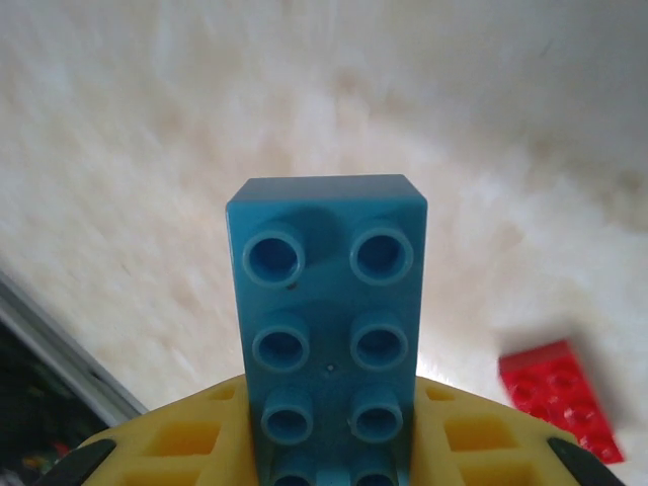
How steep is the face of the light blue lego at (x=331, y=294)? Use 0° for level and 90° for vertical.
22 degrees
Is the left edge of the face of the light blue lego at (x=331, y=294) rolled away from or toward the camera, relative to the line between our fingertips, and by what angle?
1 degree away from the camera
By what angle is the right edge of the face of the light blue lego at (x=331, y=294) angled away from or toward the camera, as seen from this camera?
0 degrees
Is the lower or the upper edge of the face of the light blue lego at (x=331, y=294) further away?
the lower edge
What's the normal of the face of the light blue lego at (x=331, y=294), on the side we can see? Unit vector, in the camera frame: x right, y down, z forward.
x=-0.02, y=0.27, z=-0.96
